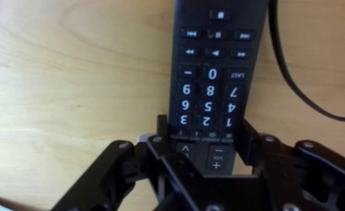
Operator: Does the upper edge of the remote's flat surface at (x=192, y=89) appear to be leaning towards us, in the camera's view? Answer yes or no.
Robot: Yes
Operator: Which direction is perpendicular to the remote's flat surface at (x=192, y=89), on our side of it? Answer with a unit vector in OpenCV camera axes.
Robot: (-0.02, 0.39, -0.92)
